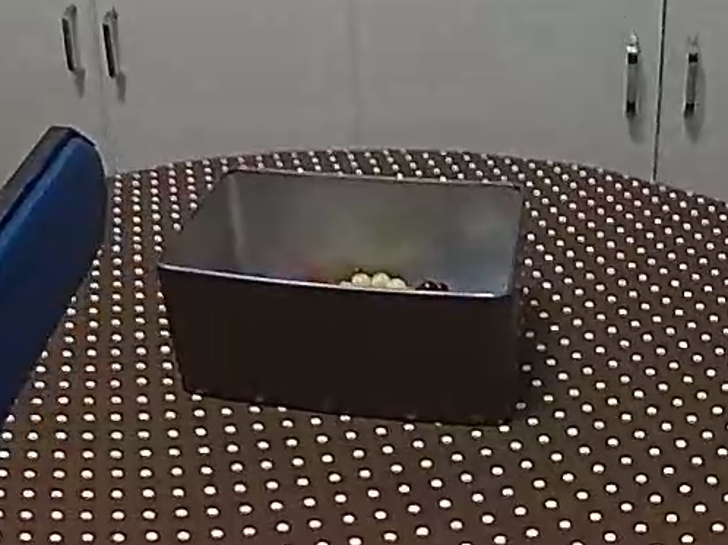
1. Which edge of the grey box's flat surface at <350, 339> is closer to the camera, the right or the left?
right
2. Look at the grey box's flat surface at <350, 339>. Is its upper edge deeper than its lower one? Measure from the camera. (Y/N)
N
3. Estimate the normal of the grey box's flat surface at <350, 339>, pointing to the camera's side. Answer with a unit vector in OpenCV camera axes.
[-0.30, 0.51, -0.81]
